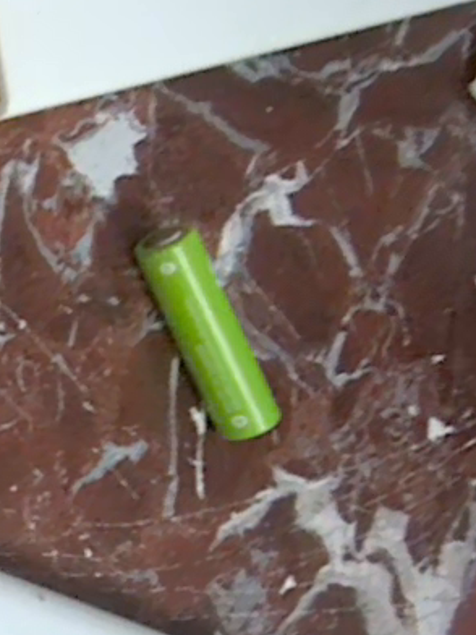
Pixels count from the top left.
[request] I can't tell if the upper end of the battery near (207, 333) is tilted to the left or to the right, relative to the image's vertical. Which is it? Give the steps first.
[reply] Ends: upper (160, 232); lower (256, 436)
Result: left
